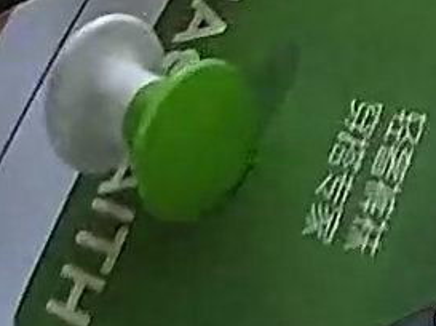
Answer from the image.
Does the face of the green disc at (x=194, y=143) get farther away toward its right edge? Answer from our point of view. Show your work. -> Normal (right, down, forward): (0.66, 0.38, -0.64)
Result: Yep
